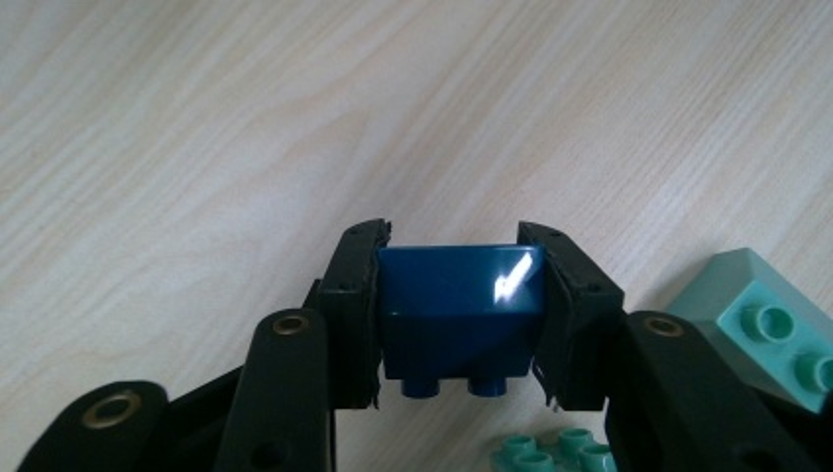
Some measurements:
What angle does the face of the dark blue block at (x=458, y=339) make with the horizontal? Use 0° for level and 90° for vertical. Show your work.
Normal (right, down, forward): (0.01, 0.42, -0.91)
Up: (-0.02, -0.19, -0.98)
Result: 36 deg
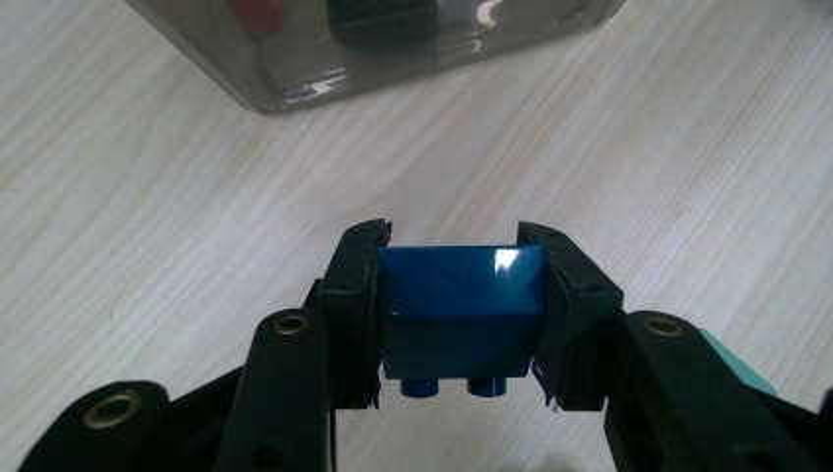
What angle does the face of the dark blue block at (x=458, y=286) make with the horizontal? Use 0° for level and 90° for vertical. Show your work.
Normal (right, down, forward): (0.00, -0.32, -0.95)
Up: (-0.06, -0.25, -0.97)
Result: 5 deg
